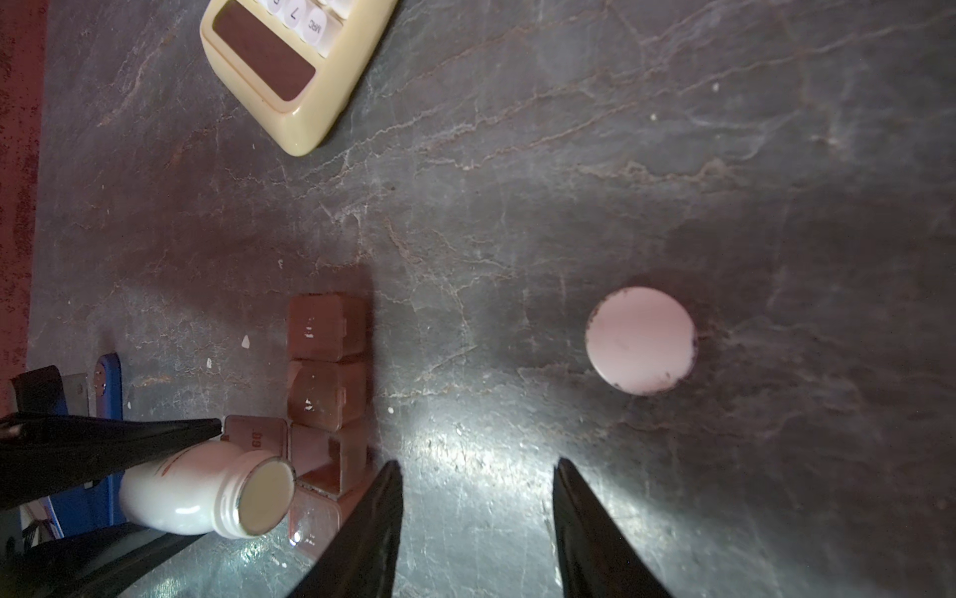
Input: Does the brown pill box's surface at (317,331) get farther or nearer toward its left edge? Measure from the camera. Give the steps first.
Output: Normal (right, down, forward): (-0.43, -0.01, -0.90)
Result: Farther
